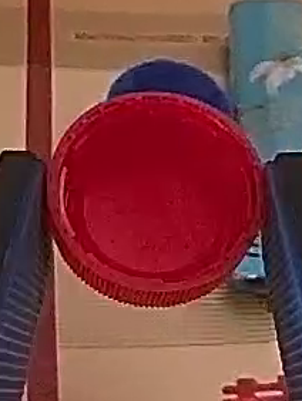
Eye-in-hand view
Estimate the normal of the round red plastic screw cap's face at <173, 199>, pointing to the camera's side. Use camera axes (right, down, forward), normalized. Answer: x=-0.03, y=-0.17, z=-0.98
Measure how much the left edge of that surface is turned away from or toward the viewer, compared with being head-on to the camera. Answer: 1° away from the viewer
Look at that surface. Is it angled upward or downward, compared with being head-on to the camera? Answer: upward
